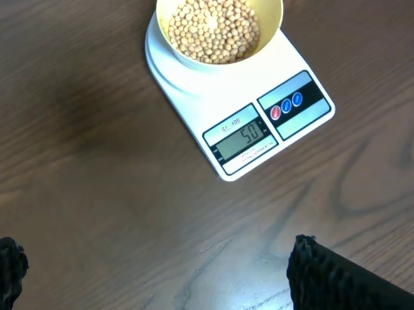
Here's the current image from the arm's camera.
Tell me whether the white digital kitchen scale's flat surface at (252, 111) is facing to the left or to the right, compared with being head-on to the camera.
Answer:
right
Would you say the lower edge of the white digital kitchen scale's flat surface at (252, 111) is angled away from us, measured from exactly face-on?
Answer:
no
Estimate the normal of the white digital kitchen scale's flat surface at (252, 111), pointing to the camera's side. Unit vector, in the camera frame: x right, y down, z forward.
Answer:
[0.18, -0.09, -0.98]
